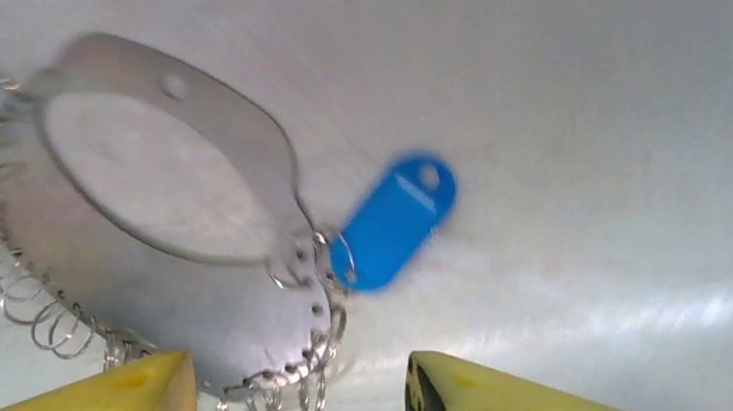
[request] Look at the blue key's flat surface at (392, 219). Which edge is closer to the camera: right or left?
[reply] right
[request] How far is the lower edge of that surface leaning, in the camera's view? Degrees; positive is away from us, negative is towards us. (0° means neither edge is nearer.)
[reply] 13
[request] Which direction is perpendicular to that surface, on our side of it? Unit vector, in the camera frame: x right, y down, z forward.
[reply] [-0.28, 0.20, -0.94]
